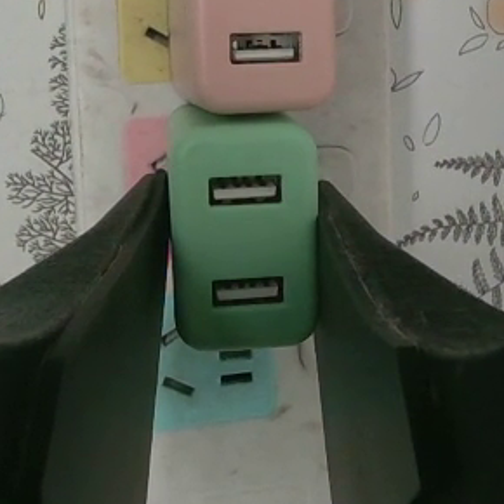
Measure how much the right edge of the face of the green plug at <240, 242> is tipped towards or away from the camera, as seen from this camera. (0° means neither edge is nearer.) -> away by 3 degrees
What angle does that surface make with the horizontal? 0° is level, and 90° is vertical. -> 7 degrees
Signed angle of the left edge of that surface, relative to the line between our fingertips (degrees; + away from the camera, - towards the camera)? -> -3
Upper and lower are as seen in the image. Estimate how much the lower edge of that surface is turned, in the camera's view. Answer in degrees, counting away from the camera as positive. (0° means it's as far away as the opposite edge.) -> 16
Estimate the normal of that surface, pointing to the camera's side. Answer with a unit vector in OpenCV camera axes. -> [0.06, 0.29, -0.96]
